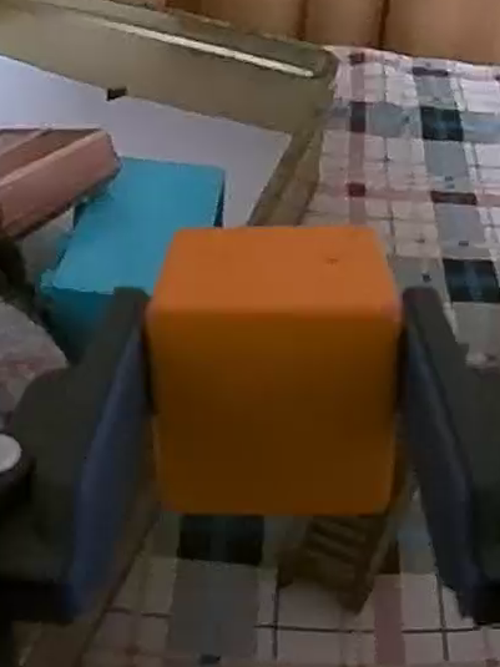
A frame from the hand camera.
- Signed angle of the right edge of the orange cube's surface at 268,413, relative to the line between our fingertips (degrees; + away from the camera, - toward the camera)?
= -1
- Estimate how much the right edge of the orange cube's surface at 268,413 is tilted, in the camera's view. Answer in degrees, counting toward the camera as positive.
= 1
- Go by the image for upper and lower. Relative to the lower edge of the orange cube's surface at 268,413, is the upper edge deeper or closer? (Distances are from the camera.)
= Closer.
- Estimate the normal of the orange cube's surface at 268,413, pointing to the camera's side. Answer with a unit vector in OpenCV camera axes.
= x=-0.04, y=0.49, z=-0.87
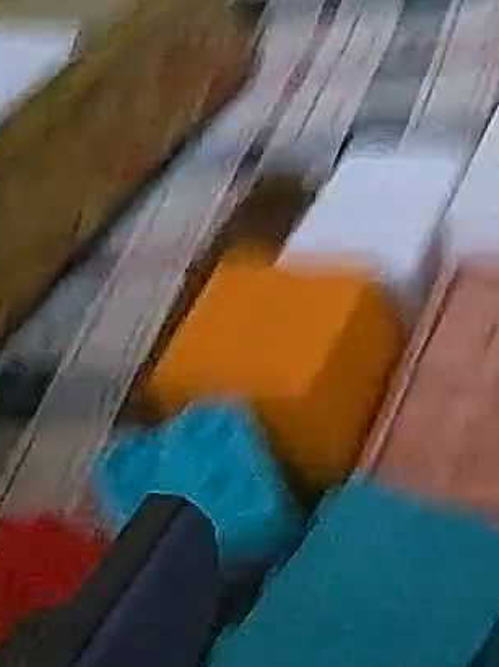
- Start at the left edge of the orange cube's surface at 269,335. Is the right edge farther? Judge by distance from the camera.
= No.
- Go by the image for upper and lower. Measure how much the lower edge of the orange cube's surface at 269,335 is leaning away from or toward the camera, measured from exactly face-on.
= Toward the camera by 47°.
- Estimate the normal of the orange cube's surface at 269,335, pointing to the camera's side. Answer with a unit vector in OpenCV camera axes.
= x=-0.32, y=-0.70, z=-0.64
